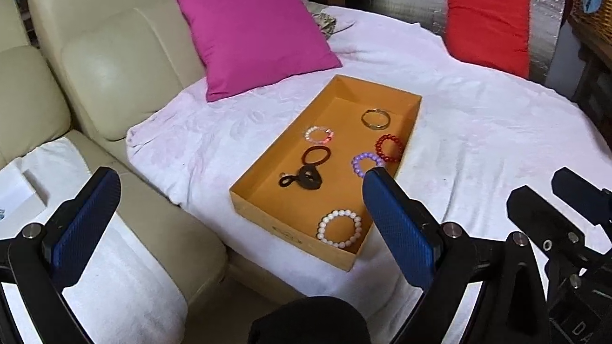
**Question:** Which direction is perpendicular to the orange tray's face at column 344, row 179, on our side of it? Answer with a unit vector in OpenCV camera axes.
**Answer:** [0.03, -0.66, -0.75]

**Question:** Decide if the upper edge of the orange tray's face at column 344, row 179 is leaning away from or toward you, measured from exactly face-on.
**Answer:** away from me

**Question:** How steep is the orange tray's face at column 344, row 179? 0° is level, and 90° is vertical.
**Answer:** 2 degrees

